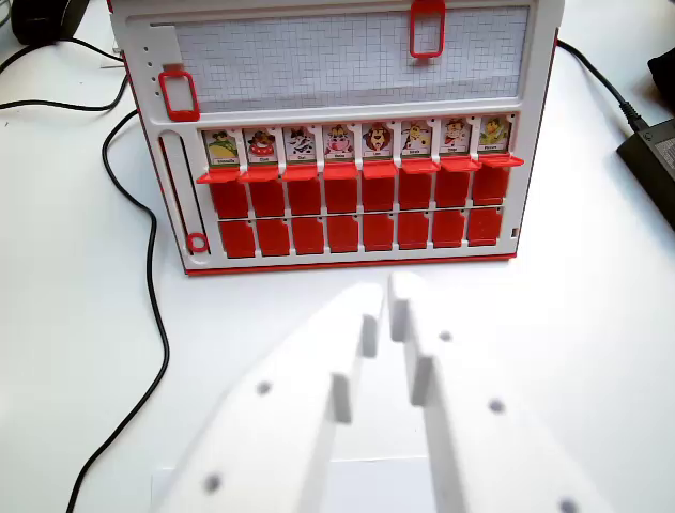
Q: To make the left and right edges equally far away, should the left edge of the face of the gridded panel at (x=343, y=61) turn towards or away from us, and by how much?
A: Turn it 2 degrees away from us
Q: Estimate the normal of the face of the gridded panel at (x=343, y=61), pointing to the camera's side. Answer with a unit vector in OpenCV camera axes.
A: (0.03, 0.50, -0.87)
